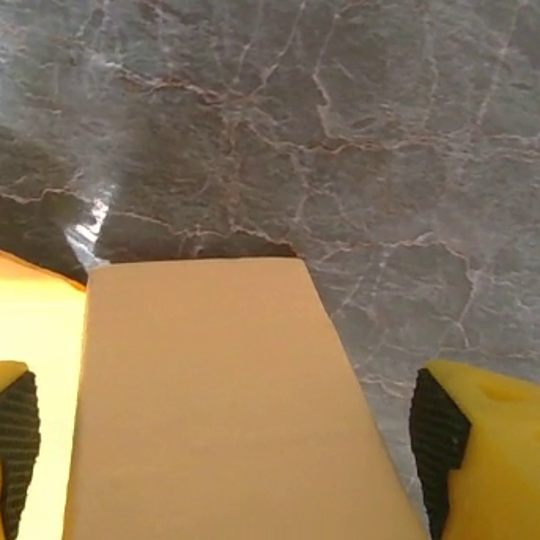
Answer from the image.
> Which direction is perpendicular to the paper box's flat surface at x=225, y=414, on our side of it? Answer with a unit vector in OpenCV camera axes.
x=0.07, y=-0.82, z=-0.57
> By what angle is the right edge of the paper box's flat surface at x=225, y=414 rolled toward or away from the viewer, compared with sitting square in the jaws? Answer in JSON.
{"direction": "away", "degrees": 2}
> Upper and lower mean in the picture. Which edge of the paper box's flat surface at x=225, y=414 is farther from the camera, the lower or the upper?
the upper edge
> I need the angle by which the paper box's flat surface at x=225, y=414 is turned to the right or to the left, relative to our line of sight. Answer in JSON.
{"direction": "right", "degrees": 2}
